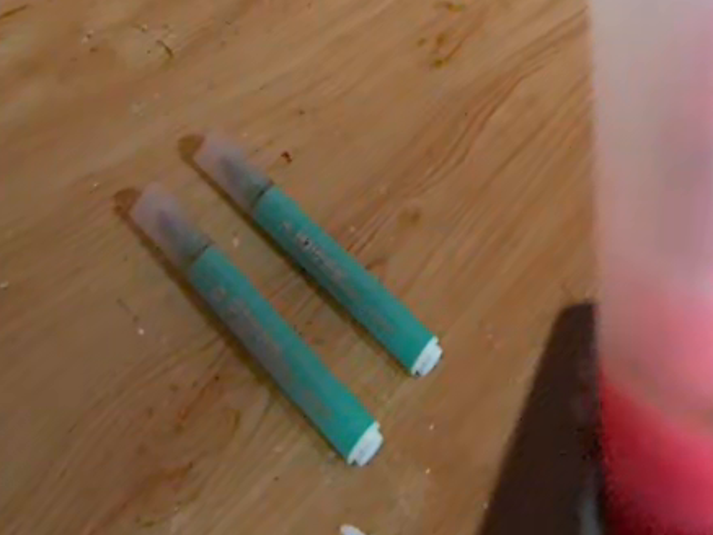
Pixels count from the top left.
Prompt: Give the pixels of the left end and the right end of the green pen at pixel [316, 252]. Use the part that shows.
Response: [200, 140] and [434, 365]

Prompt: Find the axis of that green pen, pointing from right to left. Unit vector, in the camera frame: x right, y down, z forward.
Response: [-0.74, -0.63, 0.23]

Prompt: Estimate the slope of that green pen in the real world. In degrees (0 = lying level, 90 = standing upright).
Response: 2°

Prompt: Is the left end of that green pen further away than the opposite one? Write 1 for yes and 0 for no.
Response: 1

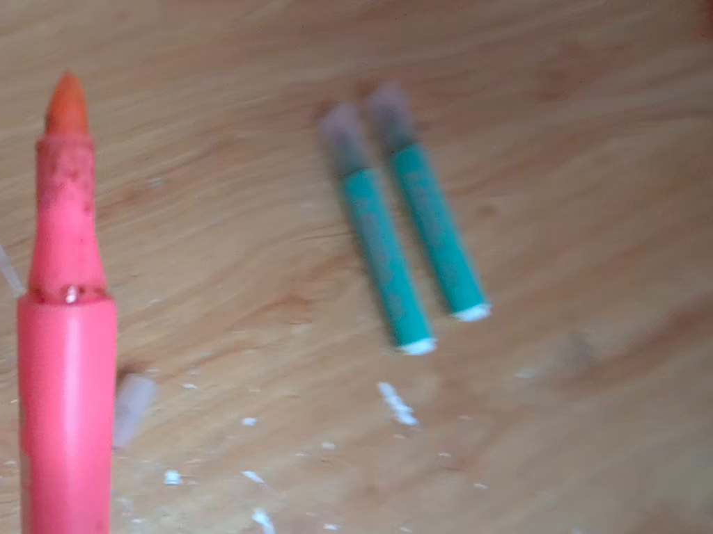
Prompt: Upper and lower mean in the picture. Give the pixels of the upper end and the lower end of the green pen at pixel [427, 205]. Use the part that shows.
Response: [378, 88] and [475, 320]

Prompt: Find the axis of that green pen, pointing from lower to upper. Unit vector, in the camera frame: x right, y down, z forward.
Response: [-0.39, -0.92, 0.08]

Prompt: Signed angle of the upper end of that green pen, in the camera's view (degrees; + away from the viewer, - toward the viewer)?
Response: 7

